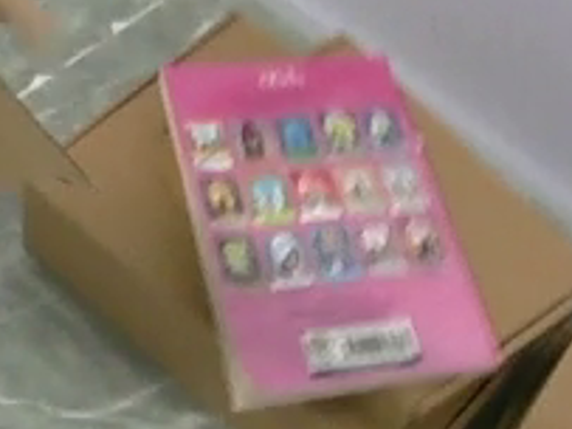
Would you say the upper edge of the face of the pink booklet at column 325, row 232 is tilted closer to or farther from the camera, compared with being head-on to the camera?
farther from the camera
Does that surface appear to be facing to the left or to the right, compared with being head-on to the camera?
to the right
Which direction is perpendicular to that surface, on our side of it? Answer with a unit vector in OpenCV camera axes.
(0.18, -0.58, -0.79)
